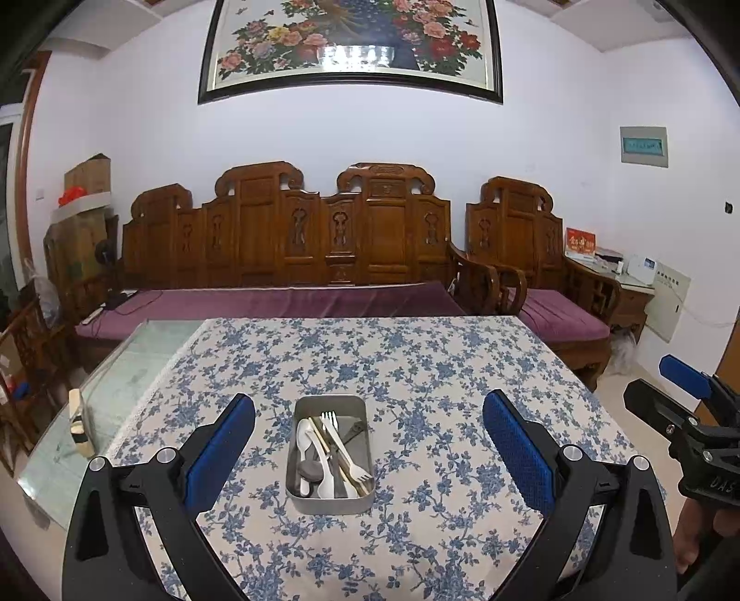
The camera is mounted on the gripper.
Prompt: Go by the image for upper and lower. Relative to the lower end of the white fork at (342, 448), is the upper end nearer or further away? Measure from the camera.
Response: Further away.

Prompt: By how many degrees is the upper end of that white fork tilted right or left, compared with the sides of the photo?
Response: 28° left.

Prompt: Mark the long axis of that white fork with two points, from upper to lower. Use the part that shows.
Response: (324, 412) and (362, 483)

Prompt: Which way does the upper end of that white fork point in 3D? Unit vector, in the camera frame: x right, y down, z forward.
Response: x=-0.46, y=-0.46, z=0.76

